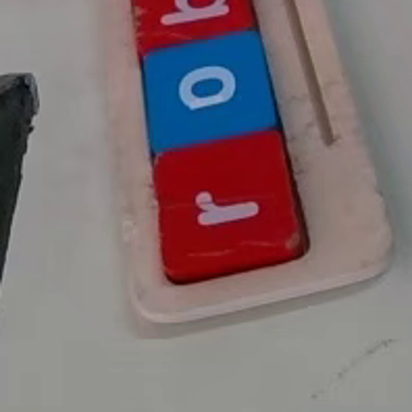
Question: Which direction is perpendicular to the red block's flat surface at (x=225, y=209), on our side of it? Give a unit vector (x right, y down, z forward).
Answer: (-0.18, -0.43, -0.89)

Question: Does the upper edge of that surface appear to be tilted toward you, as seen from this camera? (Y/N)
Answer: N

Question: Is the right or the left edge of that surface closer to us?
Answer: Right

